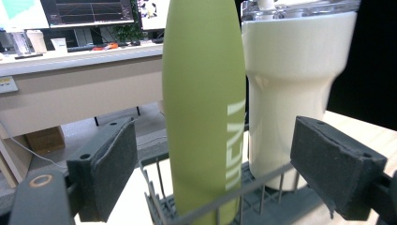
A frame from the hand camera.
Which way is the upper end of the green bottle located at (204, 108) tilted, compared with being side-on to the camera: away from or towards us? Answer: towards
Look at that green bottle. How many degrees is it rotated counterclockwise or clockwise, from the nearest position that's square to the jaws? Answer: 1° CCW
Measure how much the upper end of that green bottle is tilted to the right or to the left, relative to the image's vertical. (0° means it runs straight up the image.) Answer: 0°
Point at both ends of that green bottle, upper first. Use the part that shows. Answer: (204, 0) and (204, 214)
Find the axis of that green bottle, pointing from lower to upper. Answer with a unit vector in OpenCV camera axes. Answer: (-0.01, -0.93, -0.37)
